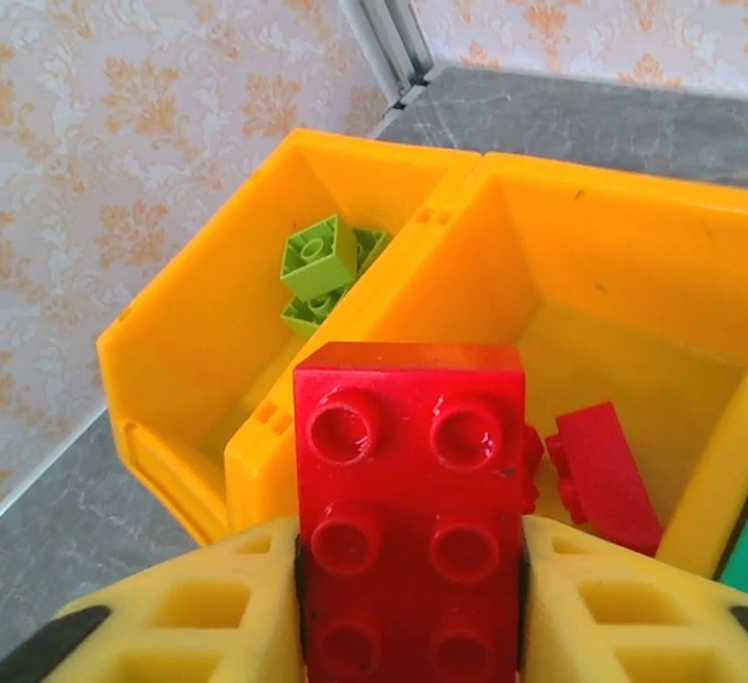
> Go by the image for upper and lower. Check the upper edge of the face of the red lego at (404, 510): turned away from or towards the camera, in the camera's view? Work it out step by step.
Normal (right, down, forward): x=-0.14, y=0.14, z=-0.98
Result: Towards the camera
